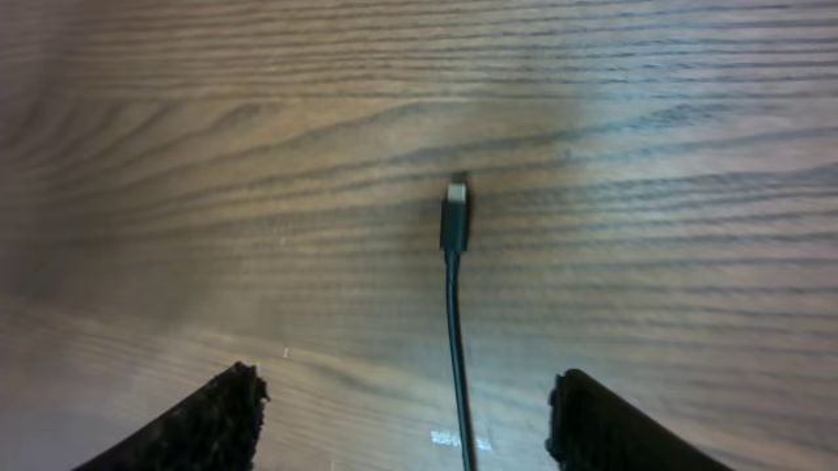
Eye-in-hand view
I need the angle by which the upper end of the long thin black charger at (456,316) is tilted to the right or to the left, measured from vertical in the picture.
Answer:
To the left by 3°
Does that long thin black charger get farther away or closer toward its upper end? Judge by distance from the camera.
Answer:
Closer
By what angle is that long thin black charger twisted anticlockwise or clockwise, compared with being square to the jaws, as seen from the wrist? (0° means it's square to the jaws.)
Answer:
Anticlockwise by 4°
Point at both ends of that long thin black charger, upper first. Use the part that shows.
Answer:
(449,179) and (464,470)
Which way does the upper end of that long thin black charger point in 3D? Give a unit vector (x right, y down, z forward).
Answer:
(-0.07, -0.98, -0.21)
